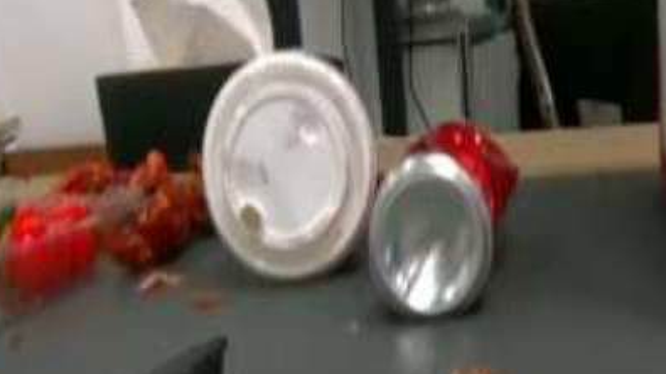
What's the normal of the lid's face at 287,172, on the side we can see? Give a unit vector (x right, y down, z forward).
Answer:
[-0.13, -0.07, -0.99]
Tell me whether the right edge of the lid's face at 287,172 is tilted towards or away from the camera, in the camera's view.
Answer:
towards the camera
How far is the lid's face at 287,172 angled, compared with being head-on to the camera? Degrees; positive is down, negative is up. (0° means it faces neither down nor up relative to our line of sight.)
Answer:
-5
